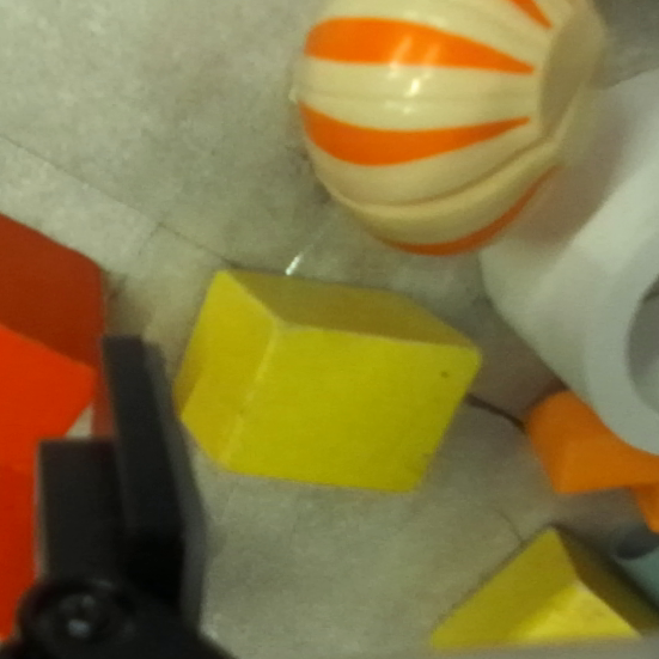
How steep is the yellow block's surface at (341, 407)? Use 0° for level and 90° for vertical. 0°.
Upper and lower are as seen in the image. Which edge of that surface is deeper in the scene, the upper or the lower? Lower.
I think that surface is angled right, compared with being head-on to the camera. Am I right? Yep.
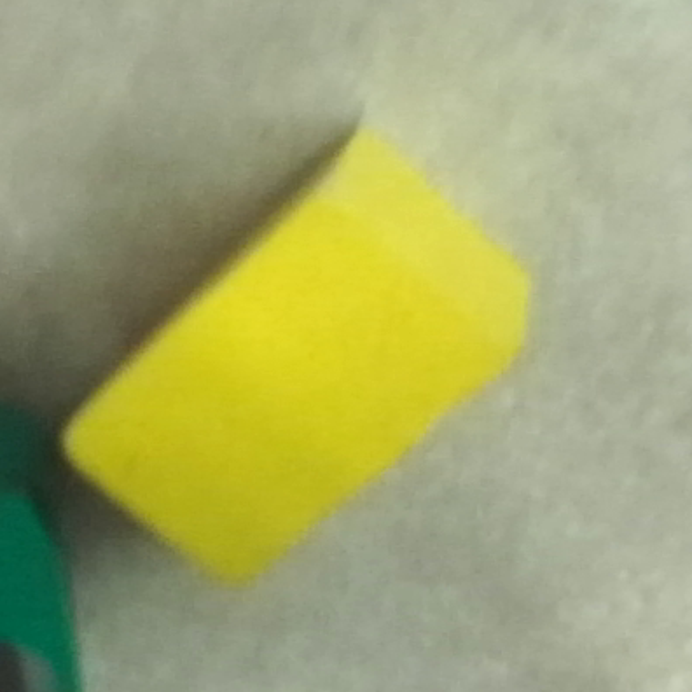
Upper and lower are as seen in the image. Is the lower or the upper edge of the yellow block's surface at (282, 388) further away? Lower.
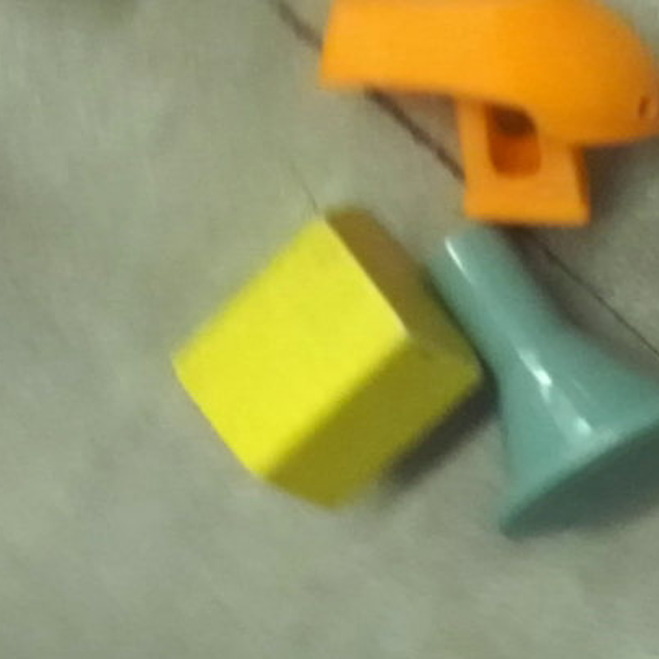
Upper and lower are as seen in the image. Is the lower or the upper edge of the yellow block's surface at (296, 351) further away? Upper.
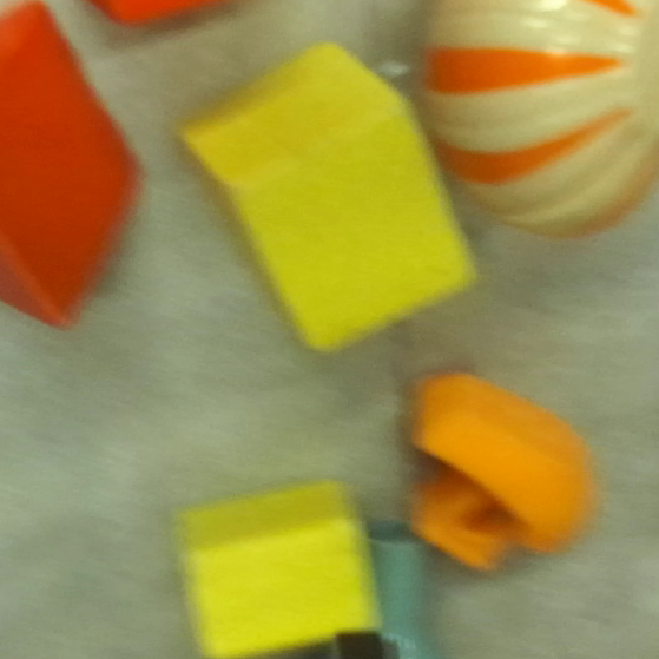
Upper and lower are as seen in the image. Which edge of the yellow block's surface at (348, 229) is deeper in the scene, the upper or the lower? Lower.
